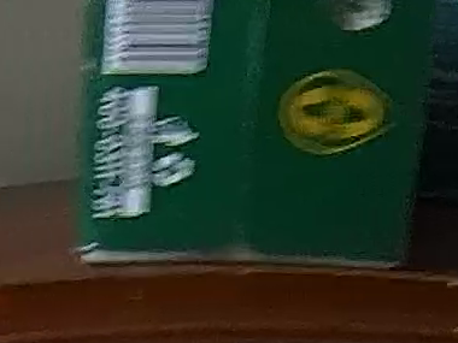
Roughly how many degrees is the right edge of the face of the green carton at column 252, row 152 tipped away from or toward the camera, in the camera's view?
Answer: 3° away
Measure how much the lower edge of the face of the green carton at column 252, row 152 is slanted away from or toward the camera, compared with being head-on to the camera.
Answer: 3° away
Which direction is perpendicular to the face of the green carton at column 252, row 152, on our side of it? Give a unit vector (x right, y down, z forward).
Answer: [0.04, 0.08, -1.00]
